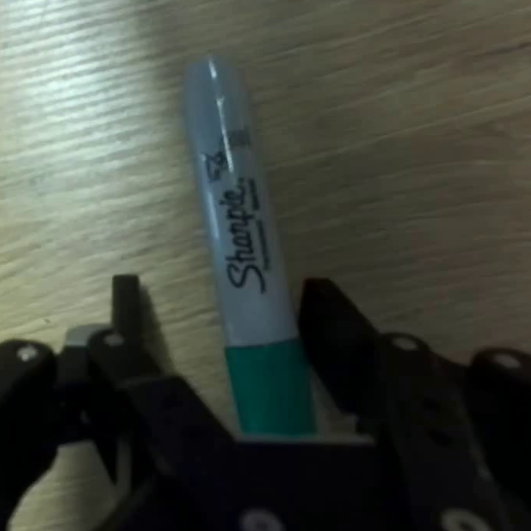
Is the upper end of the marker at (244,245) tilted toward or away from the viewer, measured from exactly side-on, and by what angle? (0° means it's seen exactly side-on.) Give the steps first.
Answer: Ends: upper (208,56); lower (280,436)
Axis, lower to upper (right, down, forward): x=-0.18, y=-0.98, z=0.07
Result: 7° away
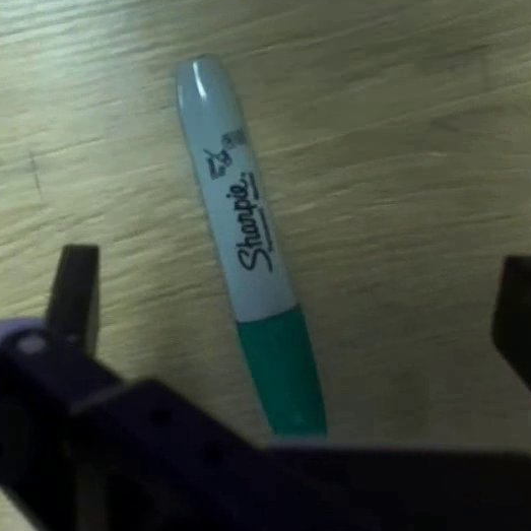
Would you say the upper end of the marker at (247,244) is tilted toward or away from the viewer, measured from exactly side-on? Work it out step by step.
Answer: Ends: upper (195,58); lower (300,439)
Axis, lower to upper (right, down, forward): x=-0.25, y=-0.94, z=-0.23
Result: Toward
